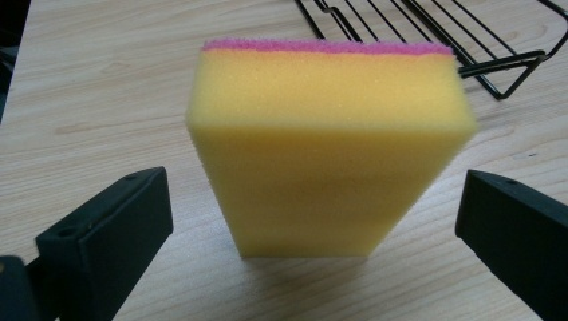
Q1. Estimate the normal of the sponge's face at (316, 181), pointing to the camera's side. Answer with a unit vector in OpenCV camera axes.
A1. x=0.01, y=0.83, z=-0.56

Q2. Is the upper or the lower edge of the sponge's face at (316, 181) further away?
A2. the lower edge

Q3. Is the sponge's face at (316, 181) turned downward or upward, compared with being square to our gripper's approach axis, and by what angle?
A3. downward by 39°

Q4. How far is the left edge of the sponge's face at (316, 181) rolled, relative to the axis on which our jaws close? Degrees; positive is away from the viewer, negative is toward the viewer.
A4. -1

